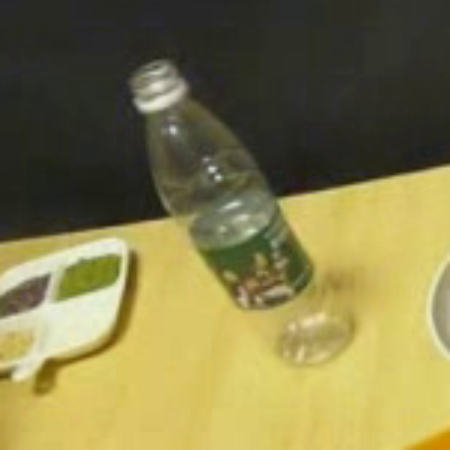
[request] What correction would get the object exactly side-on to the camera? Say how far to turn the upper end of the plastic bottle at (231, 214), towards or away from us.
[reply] turn it away from us by 21°
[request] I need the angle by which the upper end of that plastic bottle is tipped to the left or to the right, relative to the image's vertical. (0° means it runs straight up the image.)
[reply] to the left by 33°
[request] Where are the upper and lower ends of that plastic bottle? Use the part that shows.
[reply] (144, 65) and (332, 356)
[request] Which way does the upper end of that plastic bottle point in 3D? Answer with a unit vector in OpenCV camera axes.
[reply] (-0.47, -0.80, -0.36)
